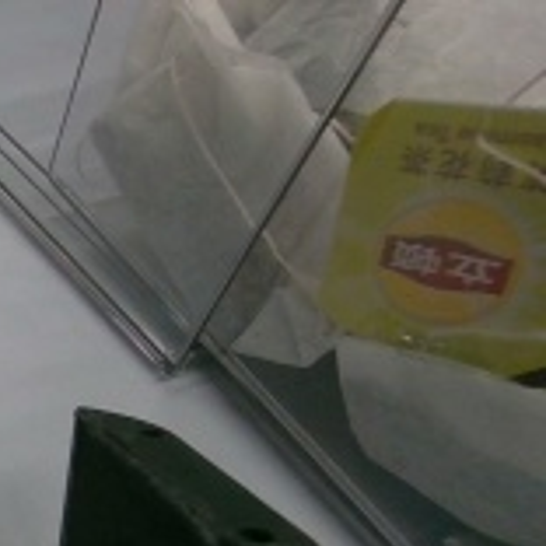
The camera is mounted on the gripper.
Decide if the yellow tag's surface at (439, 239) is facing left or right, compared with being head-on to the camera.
Left
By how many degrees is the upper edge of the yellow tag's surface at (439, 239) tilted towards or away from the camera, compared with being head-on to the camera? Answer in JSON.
{"direction": "towards", "degrees": 13}
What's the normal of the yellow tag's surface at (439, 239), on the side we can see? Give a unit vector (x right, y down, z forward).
[-0.58, 0.22, -0.78]
